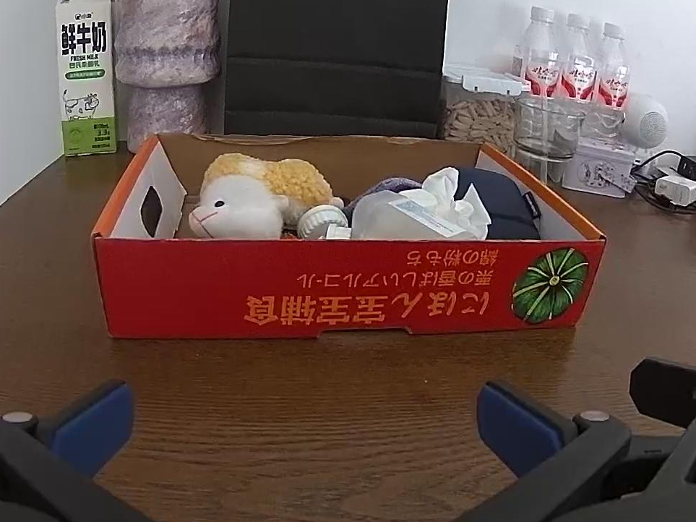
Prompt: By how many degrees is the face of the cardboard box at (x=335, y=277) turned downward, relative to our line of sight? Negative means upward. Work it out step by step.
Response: Normal (right, down, forward): [0.16, 0.52, -0.84]
Result: 33

